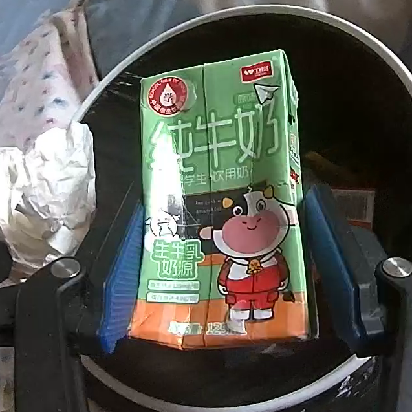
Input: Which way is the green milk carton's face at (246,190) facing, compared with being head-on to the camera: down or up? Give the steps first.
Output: Normal (right, down, forward): x=-0.31, y=-0.19, z=-0.93
Result: up
